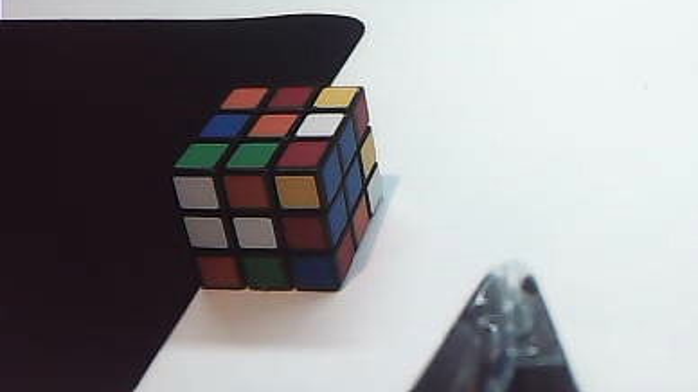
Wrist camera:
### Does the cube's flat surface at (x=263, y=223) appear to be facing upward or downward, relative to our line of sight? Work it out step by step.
Normal (right, down, forward): x=-0.28, y=0.63, z=-0.73
Result: down

